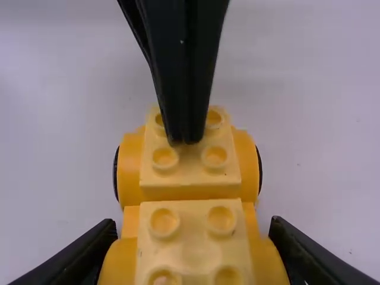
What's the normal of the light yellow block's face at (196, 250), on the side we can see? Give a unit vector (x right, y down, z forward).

(0.03, -0.63, -0.78)

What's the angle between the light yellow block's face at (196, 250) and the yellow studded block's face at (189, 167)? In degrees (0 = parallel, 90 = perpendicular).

14 deg

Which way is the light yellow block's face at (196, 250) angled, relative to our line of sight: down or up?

up

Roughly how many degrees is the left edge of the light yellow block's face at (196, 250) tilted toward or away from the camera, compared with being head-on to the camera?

toward the camera by 3 deg

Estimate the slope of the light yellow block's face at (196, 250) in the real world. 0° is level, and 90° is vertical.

3 deg

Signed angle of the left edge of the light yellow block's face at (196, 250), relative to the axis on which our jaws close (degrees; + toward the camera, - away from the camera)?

3

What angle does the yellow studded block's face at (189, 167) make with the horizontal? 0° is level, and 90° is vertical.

12 deg

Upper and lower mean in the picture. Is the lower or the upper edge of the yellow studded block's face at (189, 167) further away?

the upper edge

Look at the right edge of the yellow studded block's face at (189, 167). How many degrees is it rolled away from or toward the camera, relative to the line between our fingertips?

away from the camera by 6 deg

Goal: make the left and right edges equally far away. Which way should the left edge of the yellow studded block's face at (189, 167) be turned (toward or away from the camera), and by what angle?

turn it away from the camera by 5 deg

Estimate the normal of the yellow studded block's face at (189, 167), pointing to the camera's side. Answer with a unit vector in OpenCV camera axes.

(0.08, -0.42, -0.90)

